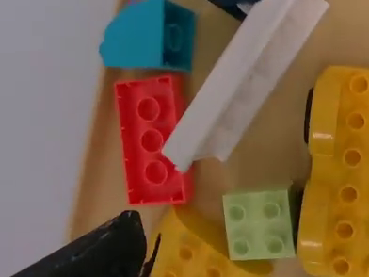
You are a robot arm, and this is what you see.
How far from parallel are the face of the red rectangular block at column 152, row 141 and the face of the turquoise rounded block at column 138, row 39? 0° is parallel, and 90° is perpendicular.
3°
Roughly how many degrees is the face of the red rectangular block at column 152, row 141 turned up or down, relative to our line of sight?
down by 7°
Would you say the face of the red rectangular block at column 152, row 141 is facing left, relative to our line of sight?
yep
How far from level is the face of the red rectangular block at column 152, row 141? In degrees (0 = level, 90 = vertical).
1°
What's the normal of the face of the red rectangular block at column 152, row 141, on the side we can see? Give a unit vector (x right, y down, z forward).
x=-0.45, y=0.10, z=-0.89
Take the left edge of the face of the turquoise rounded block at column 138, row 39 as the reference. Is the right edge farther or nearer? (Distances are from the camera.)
nearer
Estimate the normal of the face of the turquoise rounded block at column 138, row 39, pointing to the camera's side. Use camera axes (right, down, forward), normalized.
x=-0.49, y=0.08, z=-0.87
